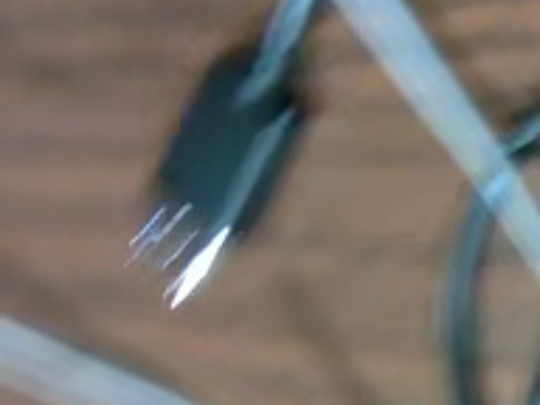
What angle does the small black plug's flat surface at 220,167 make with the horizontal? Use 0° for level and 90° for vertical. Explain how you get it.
Normal (right, down, forward): (-0.68, 0.25, -0.69)
Up: (-0.69, 0.25, -0.69)
Result: 0°.
